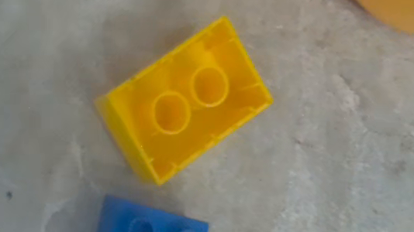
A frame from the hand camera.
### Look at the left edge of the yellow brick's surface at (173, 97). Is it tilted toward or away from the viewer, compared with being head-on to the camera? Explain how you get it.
Normal (right, down, forward): [0.42, -0.08, -0.91]
Result: toward

